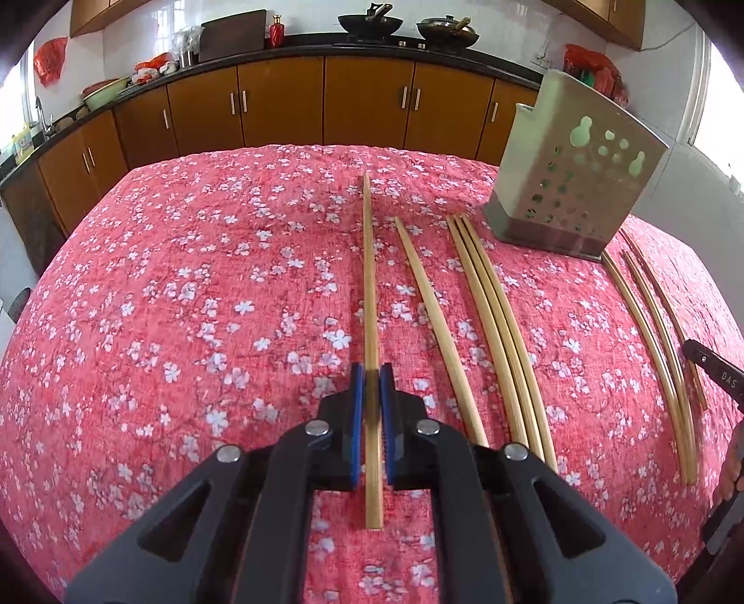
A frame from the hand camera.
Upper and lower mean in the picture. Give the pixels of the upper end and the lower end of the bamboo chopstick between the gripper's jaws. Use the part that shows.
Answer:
x=366, y=171 and x=375, y=528
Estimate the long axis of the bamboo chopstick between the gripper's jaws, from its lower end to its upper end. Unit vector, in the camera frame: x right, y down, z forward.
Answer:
[-0.02, -0.77, 0.64]
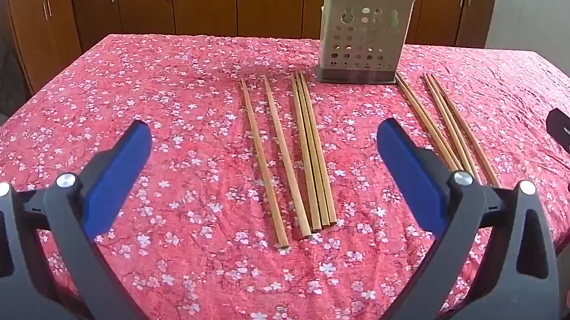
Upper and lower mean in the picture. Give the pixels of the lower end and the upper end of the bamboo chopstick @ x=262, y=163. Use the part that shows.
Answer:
x=284, y=247 and x=242, y=78
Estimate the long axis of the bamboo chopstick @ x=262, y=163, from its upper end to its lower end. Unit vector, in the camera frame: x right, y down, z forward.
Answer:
[0.24, 0.73, -0.64]
